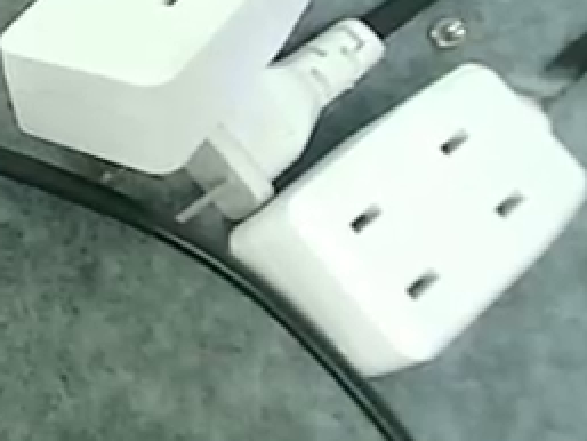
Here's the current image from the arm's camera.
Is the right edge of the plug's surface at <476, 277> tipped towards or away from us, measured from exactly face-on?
away
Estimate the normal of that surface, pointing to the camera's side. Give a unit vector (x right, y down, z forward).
x=0.38, y=-0.23, z=-0.90
